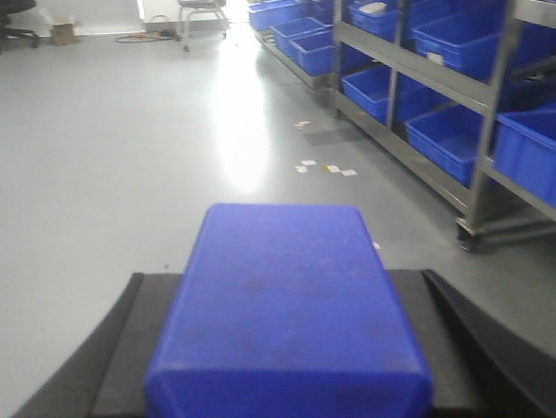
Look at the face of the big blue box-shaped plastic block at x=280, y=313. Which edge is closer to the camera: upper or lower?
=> lower
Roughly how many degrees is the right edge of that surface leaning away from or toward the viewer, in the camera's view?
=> toward by 1°
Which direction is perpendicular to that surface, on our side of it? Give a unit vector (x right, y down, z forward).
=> [-0.02, -0.86, -0.50]
